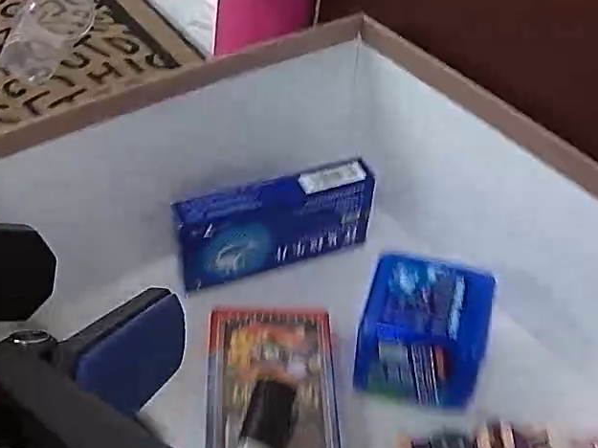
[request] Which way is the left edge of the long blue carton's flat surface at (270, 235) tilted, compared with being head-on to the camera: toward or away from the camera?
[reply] Toward.
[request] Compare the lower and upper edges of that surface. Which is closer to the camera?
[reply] Upper.
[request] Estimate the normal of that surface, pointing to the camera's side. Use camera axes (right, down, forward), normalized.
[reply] (0.38, 0.64, -0.67)
